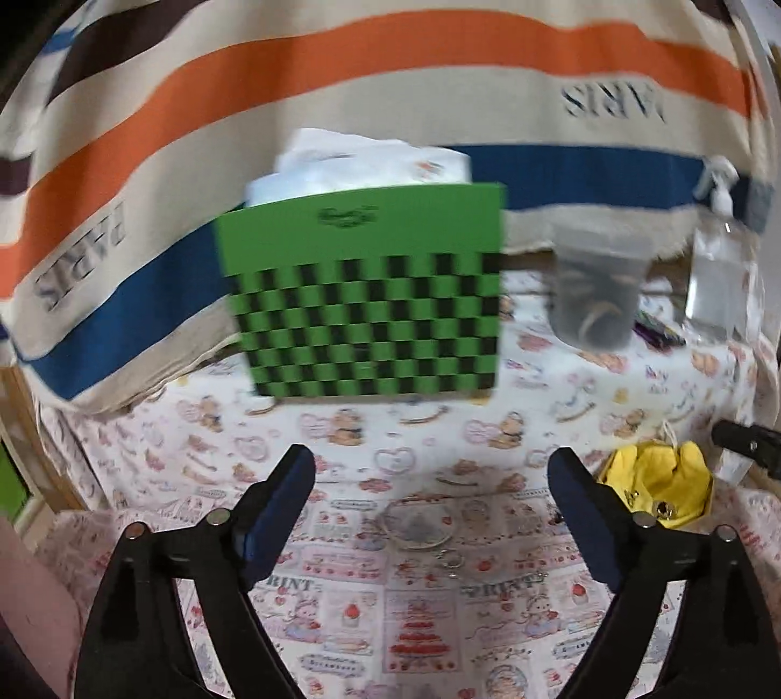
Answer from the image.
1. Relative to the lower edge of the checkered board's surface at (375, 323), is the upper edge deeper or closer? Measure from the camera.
closer
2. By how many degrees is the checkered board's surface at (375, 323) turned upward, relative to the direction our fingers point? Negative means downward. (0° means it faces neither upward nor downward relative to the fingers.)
-13
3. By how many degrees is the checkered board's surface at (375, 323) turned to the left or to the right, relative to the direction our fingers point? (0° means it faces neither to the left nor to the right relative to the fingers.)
to the right by 1 degree
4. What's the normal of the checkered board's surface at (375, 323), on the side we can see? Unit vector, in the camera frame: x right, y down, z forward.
x=-0.07, y=0.45, z=-0.89
